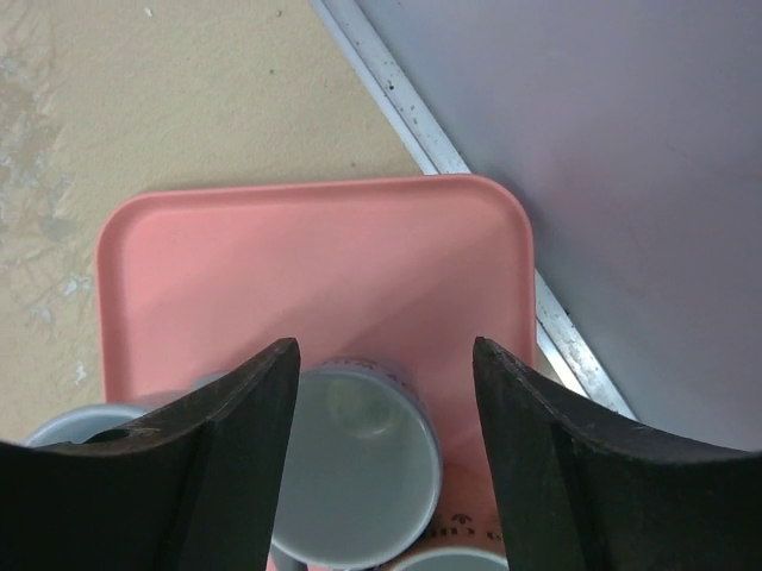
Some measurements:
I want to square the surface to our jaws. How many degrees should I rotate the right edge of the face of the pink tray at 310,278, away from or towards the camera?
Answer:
Turn it away from the camera by 4 degrees
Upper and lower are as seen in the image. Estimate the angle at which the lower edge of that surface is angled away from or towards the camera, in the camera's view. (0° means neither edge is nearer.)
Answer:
Away from the camera by 1 degree
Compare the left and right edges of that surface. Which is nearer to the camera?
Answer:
The right edge
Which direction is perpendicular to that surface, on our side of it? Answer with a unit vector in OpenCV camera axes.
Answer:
[-0.10, 0.03, -0.99]
